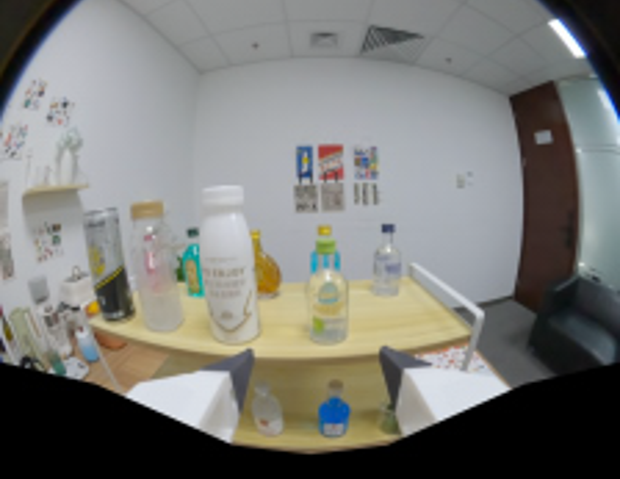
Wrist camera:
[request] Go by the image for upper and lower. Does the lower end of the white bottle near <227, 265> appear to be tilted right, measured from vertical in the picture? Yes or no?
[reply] yes
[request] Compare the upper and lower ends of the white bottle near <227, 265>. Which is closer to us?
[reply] the upper end
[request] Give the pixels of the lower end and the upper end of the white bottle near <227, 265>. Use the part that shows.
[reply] <241, 342> and <218, 188>
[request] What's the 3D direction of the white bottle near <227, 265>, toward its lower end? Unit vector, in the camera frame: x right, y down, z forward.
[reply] x=0.09, y=0.99, z=0.10
